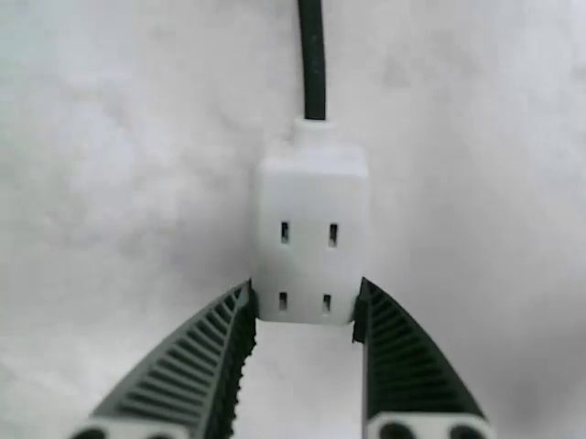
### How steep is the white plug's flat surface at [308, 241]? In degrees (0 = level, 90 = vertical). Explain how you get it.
Normal (right, down, forward): x=-0.09, y=0.42, z=-0.90
Up: x=0.03, y=0.58, z=-0.81
Result: 12 deg.

